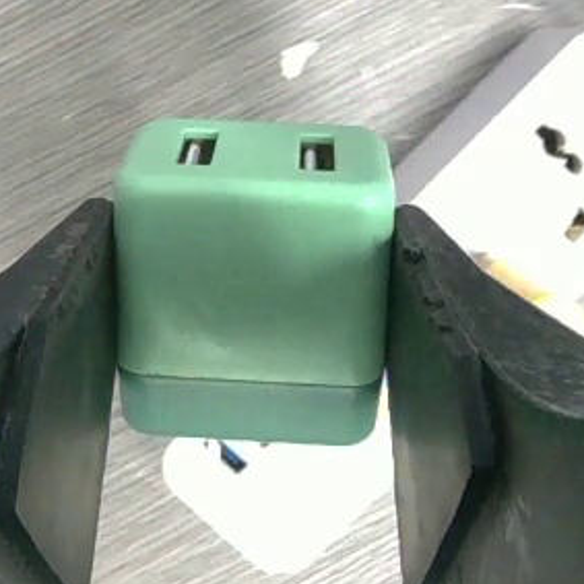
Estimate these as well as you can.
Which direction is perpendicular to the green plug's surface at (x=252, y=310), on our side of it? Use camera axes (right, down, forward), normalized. x=-0.04, y=0.52, z=-0.85
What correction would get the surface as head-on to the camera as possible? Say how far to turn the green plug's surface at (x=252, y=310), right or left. Turn it 5 degrees right
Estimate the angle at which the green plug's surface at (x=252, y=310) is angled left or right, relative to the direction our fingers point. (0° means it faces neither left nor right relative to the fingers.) 5 degrees left
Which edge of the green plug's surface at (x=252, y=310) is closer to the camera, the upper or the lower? The upper edge
